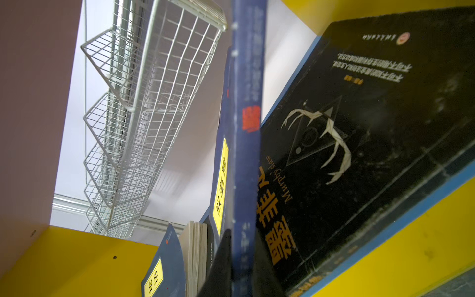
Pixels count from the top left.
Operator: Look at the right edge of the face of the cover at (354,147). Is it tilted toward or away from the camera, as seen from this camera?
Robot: toward
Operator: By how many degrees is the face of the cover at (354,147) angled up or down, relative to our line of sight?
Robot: up by 25°
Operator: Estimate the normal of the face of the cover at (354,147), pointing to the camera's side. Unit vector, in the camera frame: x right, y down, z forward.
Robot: [-0.85, -0.37, -0.37]
